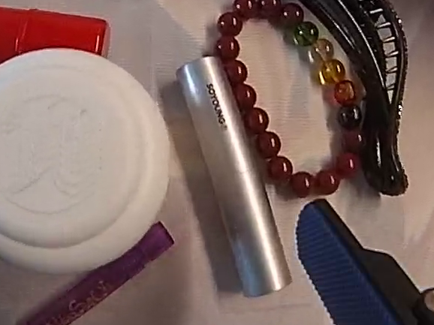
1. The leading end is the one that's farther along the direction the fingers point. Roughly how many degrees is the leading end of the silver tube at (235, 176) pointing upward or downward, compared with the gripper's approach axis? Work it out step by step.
Ends: upper (198, 59); lower (267, 294)
Axis, lower to upper (right, down, forward): (-0.29, -0.96, 0.06)
Fingers: (-0.21, -0.43, 0.88)
Result: up by 57 deg
